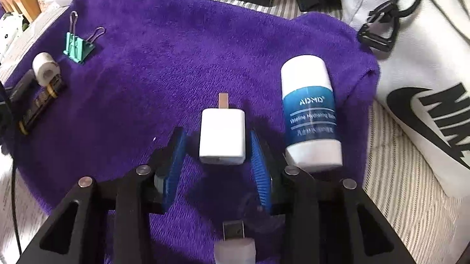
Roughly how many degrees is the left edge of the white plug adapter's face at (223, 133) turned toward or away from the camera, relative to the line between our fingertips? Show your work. Normal (right, down, forward): (0.02, -0.32, -0.95)
Line between the fingertips: (1.00, -0.01, 0.08)
Result: 3° away from the camera
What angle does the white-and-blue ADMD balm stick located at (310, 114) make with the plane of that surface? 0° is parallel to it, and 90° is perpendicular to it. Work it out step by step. Ends: upper (298, 56); lower (317, 172)
Axis, lower to upper (right, down, forward): (0.02, -0.94, 0.33)
Other normal: (0.02, -0.32, -0.95)
Result: 1°
